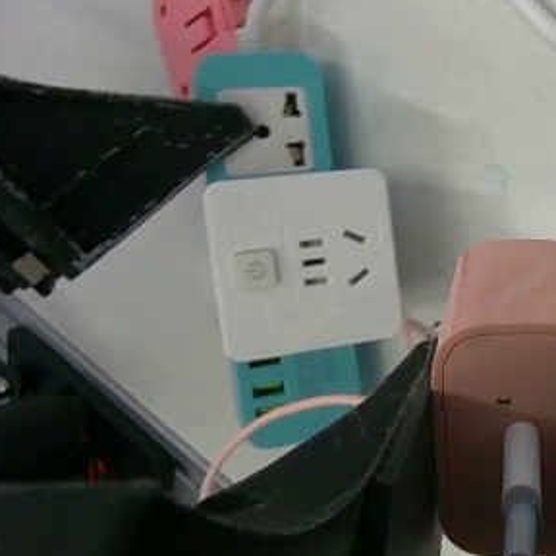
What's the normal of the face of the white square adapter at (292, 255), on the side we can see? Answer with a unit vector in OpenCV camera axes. x=-0.05, y=0.06, z=-1.00
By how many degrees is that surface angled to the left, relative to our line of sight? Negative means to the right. 2
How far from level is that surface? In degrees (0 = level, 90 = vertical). 51°.
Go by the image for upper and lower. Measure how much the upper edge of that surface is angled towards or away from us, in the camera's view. Towards by 2°.
